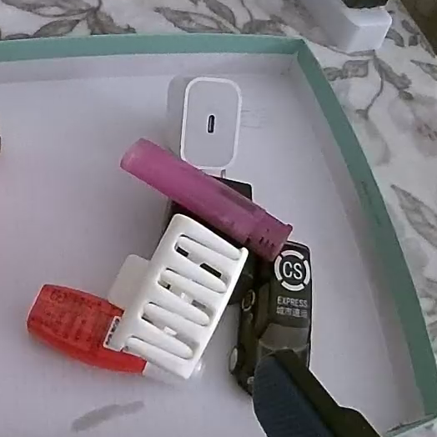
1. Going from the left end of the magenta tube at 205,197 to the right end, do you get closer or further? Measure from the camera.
closer
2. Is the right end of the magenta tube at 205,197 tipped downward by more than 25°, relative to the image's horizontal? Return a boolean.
true
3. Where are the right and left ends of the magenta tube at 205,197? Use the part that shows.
281,248 and 128,147
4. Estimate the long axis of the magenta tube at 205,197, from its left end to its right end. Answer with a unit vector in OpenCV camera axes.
(0.83, 0.54, -0.12)
